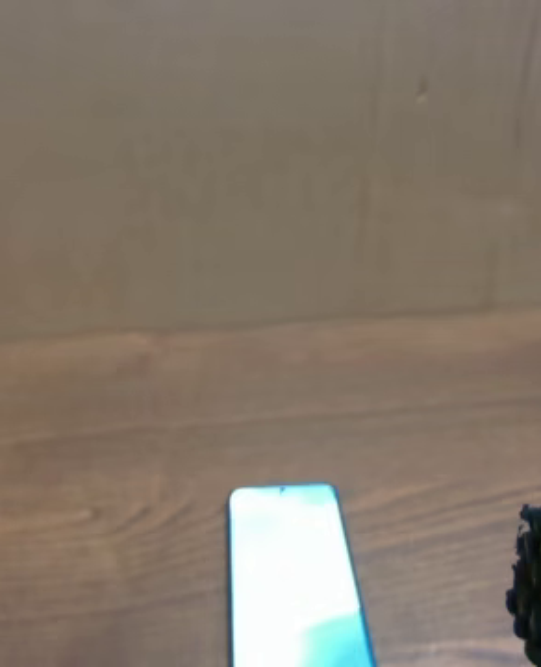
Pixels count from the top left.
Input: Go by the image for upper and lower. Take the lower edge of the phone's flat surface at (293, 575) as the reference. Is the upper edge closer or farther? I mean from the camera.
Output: farther
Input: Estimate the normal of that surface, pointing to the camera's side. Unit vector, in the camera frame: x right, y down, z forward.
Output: x=-0.02, y=-0.87, z=-0.50
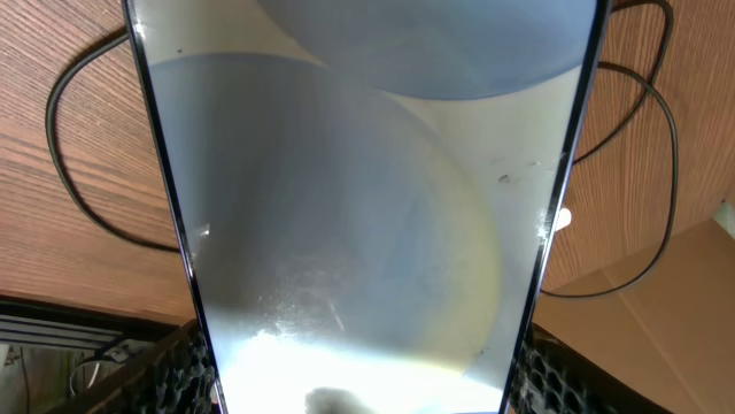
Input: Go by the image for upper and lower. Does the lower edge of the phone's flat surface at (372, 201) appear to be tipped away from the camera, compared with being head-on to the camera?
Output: yes
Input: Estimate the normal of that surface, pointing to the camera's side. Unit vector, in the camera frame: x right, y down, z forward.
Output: x=-0.07, y=0.40, z=-0.91
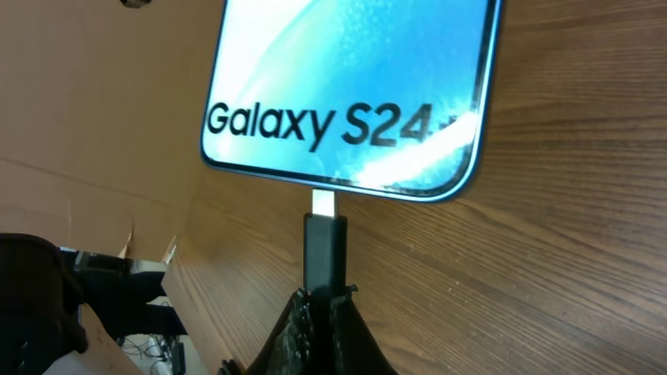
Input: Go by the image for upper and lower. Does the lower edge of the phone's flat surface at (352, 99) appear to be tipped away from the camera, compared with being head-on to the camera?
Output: no
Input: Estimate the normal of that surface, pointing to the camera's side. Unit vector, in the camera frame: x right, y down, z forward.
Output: x=-0.47, y=-0.10, z=-0.88
